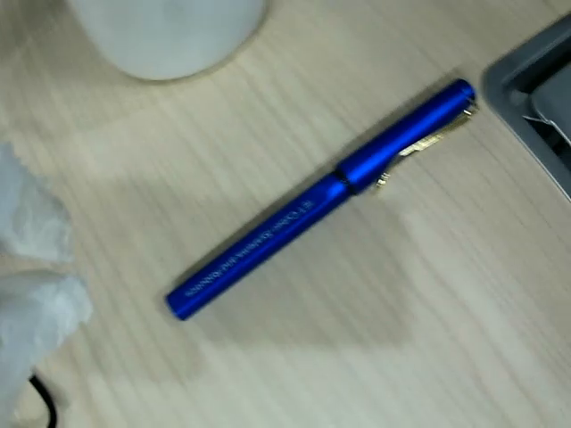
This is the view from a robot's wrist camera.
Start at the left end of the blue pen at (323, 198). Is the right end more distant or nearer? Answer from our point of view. more distant
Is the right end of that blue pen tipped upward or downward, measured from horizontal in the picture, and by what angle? 36 deg up
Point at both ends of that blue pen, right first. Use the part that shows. (473, 88) and (172, 311)
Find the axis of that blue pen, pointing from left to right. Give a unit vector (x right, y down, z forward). [0.80, -0.59, 0.10]
